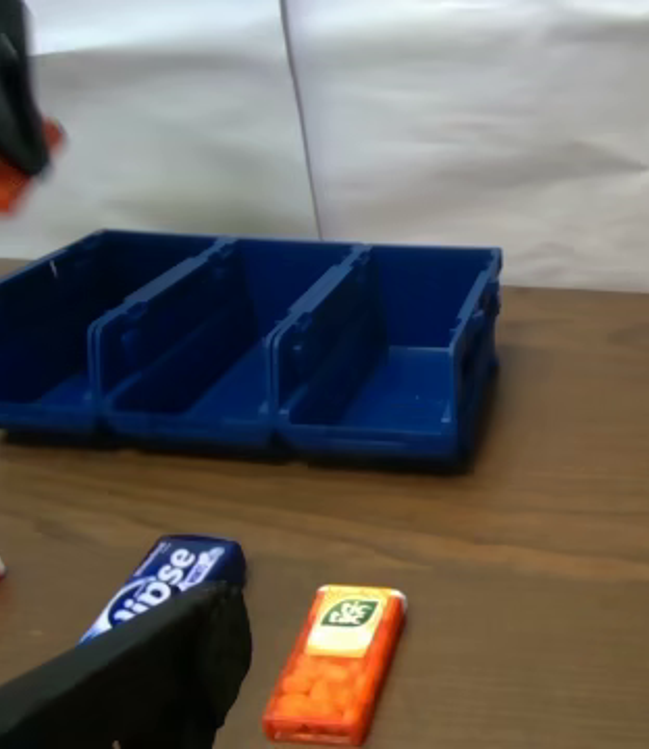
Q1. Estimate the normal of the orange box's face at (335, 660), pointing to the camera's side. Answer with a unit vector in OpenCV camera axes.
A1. x=-0.18, y=-0.85, z=-0.50

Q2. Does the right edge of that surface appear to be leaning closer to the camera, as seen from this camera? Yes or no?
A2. Yes.

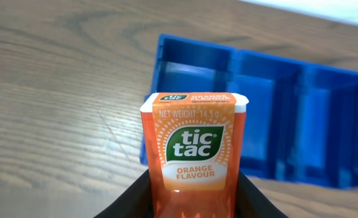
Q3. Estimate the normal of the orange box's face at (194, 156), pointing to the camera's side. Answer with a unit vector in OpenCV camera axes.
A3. x=-0.07, y=0.26, z=-0.96

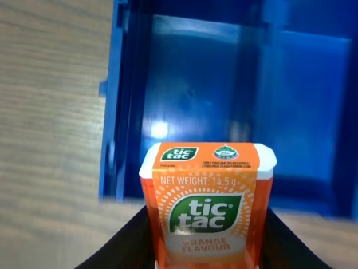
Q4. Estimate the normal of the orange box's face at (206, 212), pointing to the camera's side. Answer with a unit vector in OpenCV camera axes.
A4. x=-0.10, y=0.44, z=-0.89

